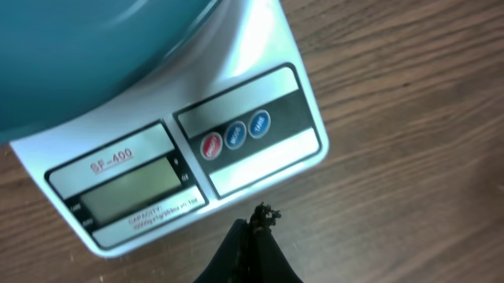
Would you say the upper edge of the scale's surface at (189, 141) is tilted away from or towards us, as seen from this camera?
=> Towards.
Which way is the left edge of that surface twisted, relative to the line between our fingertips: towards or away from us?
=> Towards.
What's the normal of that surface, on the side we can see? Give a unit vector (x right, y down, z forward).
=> x=0.15, y=0.27, z=-0.95
